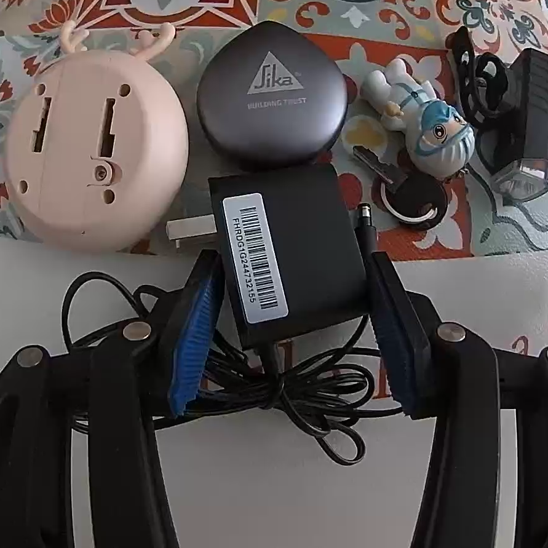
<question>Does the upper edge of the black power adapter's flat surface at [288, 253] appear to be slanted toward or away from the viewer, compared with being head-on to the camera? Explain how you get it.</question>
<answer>Normal (right, down, forward): [0.09, -0.14, -0.99]
Result: Away</answer>
